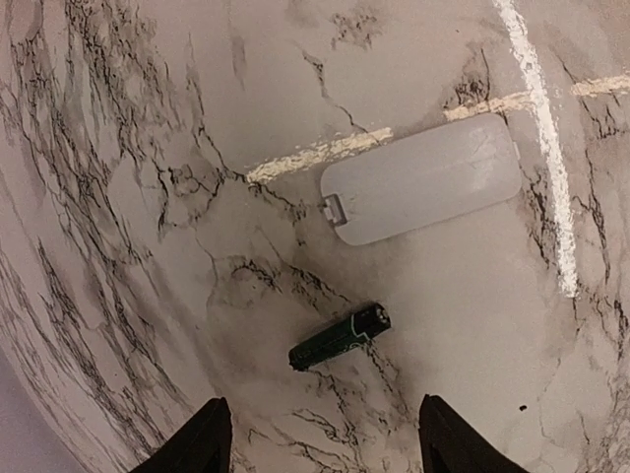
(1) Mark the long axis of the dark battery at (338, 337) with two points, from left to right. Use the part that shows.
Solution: (289, 362) and (386, 311)
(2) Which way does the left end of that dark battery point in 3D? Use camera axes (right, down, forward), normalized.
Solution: [-0.75, 0.54, 0.39]
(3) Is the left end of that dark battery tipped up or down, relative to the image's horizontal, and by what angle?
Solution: 27° down
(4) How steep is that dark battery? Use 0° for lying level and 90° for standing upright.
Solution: 1°
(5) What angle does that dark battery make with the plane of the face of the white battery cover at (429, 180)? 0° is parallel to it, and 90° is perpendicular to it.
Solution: 4°
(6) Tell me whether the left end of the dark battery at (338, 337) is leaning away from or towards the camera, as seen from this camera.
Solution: away
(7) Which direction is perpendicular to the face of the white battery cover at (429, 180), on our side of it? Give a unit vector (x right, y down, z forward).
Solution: [-0.19, 0.28, -0.94]
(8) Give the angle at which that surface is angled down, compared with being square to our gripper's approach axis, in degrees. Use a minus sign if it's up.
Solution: -7
